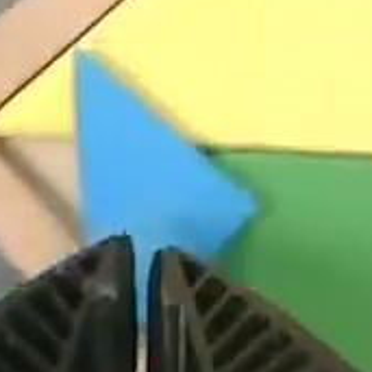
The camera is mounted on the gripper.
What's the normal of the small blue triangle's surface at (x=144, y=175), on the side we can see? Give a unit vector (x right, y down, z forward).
(0.05, 0.13, -0.99)
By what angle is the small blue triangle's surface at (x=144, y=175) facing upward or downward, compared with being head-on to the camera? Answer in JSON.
{"direction": "down", "degrees": 7}
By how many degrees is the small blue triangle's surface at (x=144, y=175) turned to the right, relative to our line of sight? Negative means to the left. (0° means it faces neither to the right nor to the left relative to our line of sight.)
0
